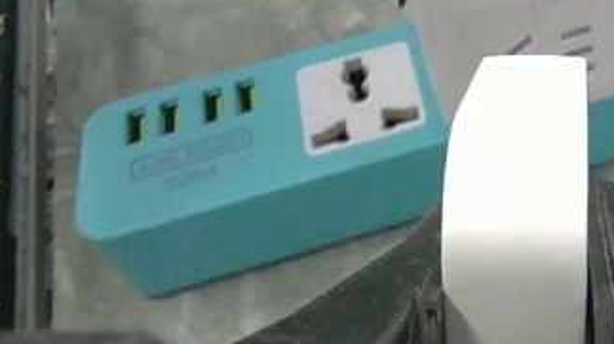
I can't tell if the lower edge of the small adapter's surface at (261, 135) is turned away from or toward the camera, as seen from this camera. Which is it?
toward
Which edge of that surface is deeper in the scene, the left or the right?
left
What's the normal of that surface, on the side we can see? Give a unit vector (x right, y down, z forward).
(-0.32, -0.52, -0.80)
